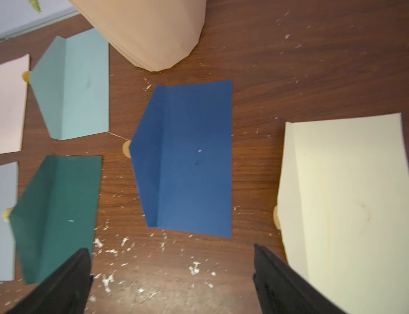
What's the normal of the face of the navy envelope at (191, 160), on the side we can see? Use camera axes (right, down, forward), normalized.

[-0.03, -0.23, -0.97]

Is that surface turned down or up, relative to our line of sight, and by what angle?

Up by 12 degrees.

